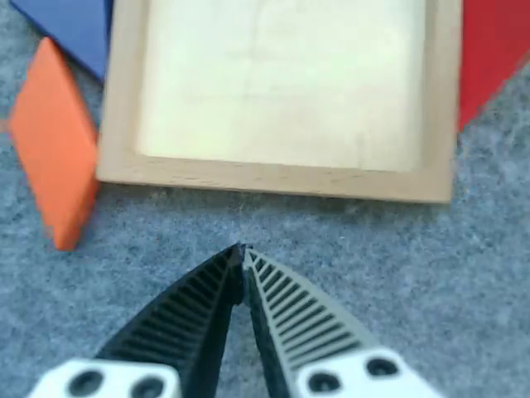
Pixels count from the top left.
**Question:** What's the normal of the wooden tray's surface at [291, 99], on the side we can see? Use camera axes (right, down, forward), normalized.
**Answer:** x=-0.02, y=-0.09, z=-1.00

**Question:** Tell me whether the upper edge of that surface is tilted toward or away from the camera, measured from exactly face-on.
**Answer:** Away

